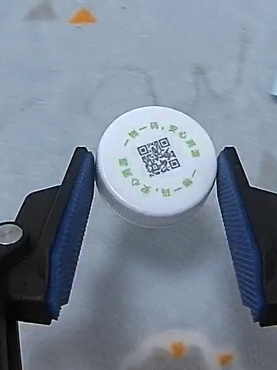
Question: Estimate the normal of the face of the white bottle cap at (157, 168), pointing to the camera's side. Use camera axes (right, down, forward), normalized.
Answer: x=0.06, y=-0.26, z=-0.97

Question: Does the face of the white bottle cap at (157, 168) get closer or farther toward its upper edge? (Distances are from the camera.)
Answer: Farther.

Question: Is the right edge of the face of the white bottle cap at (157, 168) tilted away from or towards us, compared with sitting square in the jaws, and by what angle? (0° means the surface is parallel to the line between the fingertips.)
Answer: 4° away from us.

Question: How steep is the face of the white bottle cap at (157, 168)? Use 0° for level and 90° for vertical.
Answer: 8°.

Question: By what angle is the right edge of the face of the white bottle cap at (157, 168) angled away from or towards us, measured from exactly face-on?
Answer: 6° away from us.

